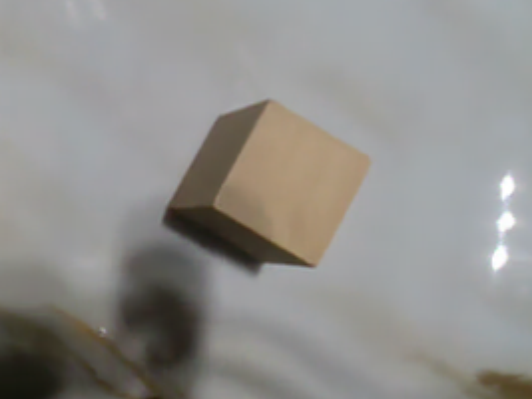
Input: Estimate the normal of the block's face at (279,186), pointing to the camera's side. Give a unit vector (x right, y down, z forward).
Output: (0.42, -0.02, -0.91)
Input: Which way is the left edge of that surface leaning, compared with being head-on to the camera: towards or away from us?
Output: towards
